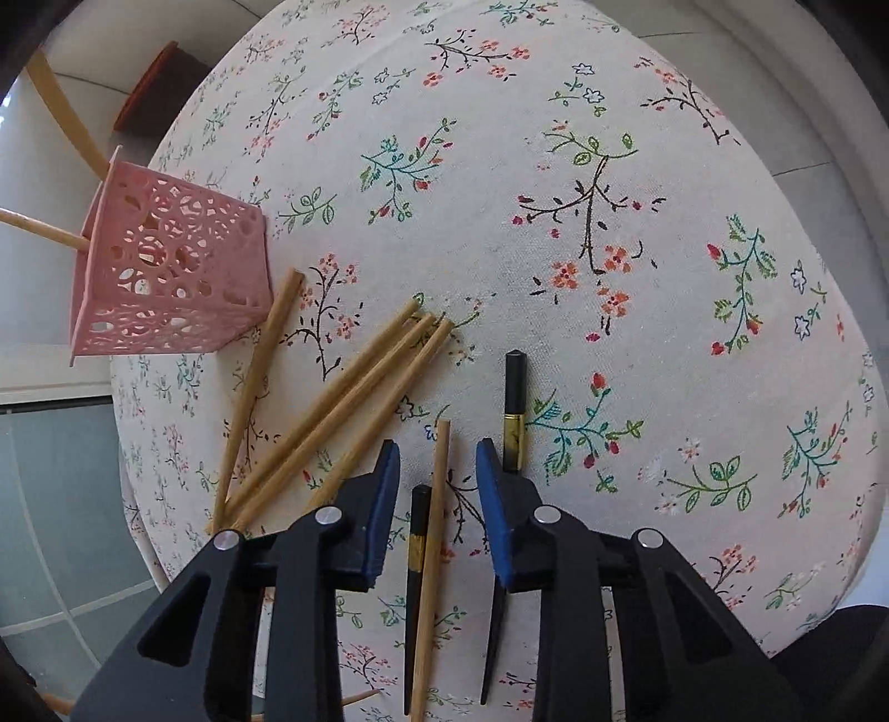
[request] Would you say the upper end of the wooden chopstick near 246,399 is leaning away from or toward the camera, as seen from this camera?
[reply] Toward the camera.
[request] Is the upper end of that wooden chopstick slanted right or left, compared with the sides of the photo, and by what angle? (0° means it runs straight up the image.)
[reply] Right by 18 degrees.
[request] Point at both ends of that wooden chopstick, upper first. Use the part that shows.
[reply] 298,270 and 213,533
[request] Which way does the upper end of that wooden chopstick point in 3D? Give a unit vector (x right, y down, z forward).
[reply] (0.48, -0.87, -0.13)
